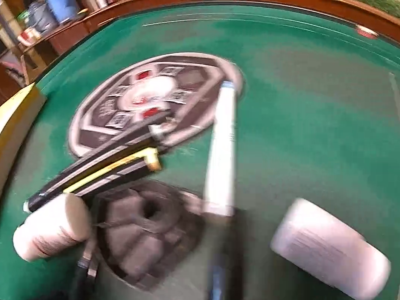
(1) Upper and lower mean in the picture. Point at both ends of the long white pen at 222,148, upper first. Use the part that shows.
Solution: 228,81 and 217,216
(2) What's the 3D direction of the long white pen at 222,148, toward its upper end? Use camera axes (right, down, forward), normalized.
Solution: [0.11, -0.77, 0.63]
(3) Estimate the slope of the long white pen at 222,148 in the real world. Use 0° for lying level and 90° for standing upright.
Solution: 0 degrees
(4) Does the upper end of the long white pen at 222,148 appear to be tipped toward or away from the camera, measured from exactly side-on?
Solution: Away from the camera
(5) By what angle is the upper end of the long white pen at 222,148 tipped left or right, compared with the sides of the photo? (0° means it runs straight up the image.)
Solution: 5 degrees right
